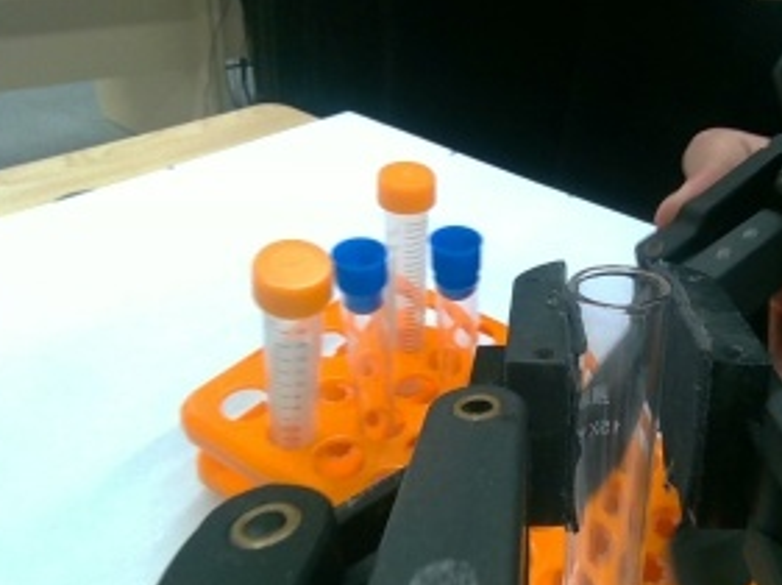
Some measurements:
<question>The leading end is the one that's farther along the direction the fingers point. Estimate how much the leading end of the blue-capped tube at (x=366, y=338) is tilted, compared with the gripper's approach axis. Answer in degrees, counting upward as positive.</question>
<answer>-55</answer>
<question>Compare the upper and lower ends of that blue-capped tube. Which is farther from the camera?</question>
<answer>the lower end</answer>
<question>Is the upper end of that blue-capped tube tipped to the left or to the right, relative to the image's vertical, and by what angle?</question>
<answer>to the left by 6°</answer>
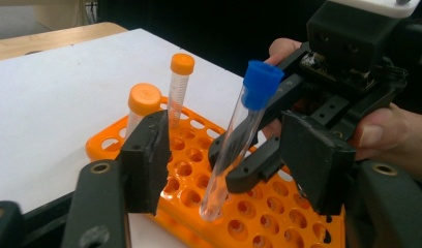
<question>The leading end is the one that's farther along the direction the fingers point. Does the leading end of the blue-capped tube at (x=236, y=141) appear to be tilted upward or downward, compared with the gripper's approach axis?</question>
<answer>downward</answer>
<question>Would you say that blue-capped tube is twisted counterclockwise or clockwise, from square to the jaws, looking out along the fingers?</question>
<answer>clockwise</answer>
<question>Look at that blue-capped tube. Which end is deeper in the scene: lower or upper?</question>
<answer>the lower end</answer>
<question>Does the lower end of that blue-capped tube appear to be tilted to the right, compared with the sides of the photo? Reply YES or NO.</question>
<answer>NO</answer>
